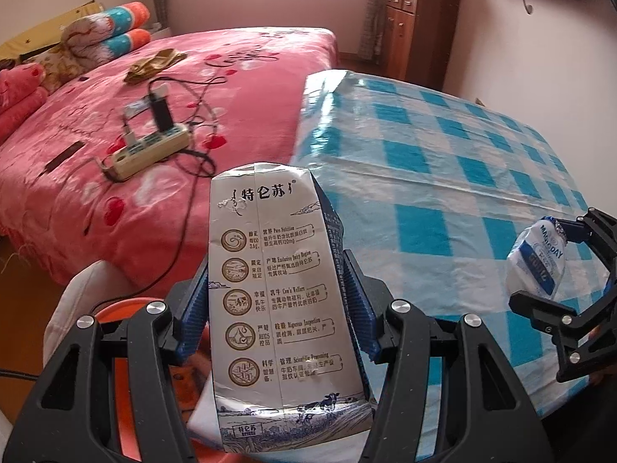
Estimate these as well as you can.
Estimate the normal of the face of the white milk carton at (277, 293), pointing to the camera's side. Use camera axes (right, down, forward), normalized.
x=0.01, y=-0.49, z=-0.87
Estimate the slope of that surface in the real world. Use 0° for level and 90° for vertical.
8°.
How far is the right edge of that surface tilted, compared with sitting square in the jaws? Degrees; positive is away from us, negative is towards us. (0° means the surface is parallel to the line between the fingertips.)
-6
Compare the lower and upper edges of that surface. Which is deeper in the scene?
Upper.
